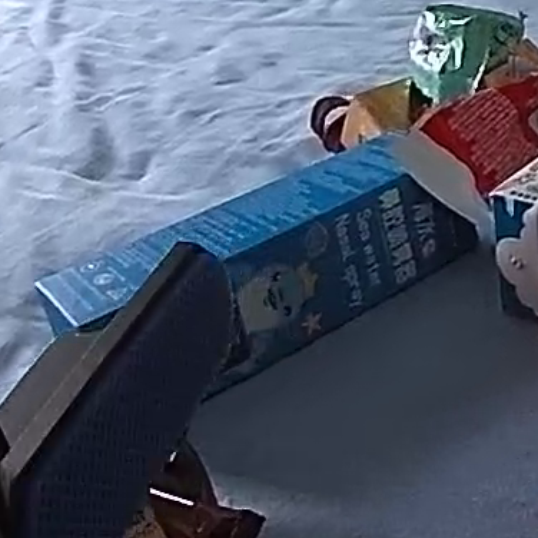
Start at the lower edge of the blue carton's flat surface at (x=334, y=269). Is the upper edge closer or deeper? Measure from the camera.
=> closer
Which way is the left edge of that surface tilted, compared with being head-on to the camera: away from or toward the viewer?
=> toward the viewer
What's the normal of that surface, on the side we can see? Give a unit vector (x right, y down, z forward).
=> [0.52, 0.26, -0.81]
